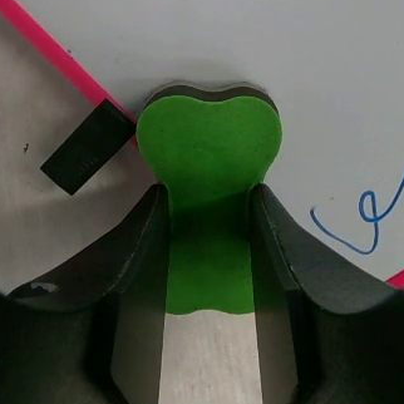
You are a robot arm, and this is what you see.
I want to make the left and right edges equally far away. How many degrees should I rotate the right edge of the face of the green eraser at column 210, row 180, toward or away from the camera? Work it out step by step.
Normal (right, down, forward): (-0.04, 0.42, -0.91)
Result: Turn it away from the camera by 2°
